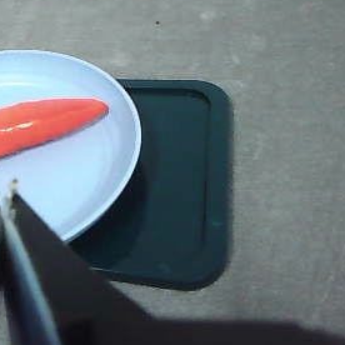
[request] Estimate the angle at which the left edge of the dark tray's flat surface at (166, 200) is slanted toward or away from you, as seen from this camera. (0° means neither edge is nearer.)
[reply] 1 deg away
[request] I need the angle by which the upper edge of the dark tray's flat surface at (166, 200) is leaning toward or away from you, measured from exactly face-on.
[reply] 39 deg away
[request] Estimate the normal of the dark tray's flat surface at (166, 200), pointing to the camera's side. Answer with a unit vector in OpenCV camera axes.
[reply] x=-0.01, y=-0.67, z=-0.74
